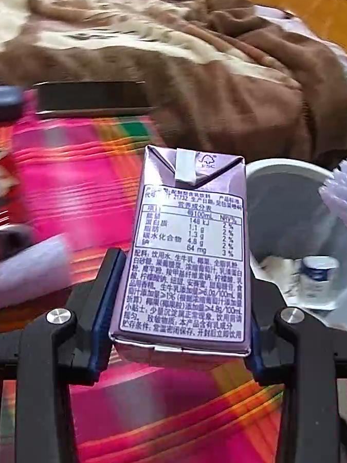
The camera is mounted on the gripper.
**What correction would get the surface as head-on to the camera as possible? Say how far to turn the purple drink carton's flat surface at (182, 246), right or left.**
turn it left by 6 degrees

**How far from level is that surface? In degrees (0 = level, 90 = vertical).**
14 degrees

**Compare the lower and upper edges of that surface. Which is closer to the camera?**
lower

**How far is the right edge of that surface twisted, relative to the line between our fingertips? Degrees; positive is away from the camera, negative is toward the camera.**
4

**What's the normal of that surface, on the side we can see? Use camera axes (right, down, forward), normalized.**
(0.07, -0.49, -0.87)

